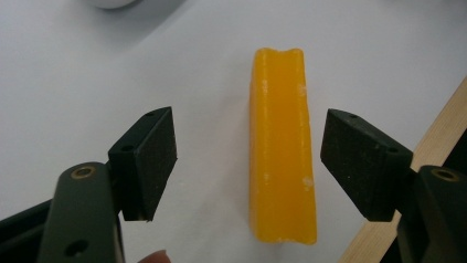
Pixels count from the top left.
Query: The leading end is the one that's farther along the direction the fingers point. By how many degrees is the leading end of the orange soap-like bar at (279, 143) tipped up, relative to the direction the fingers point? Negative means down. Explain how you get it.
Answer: Ends: upper (277, 47); lower (281, 242)
Axis, lower to upper (right, down, forward): [0.03, -0.96, 0.26]
Fingers: [0.00, -0.30, 0.95]
Result: 57
